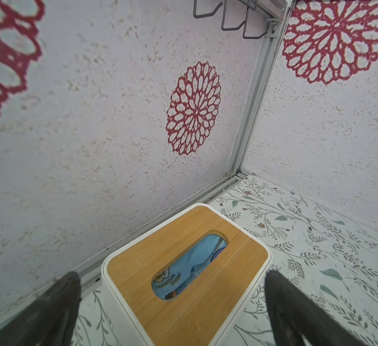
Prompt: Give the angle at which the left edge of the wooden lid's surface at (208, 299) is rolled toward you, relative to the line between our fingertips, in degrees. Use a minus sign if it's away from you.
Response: 8

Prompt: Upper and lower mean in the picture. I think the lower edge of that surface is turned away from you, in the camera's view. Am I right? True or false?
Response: False.

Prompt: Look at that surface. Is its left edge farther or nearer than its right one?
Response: Nearer.

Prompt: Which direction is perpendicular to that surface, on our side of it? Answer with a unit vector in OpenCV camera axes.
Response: (0.18, -0.87, -0.46)

